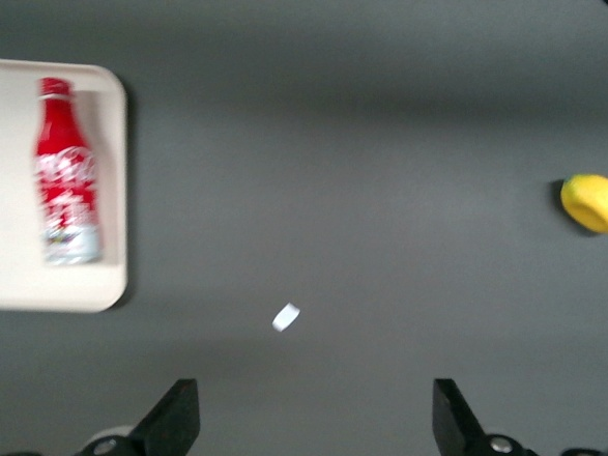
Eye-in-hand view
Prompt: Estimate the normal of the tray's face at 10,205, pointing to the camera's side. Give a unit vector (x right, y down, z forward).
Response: (-0.03, 0.02, -1.00)

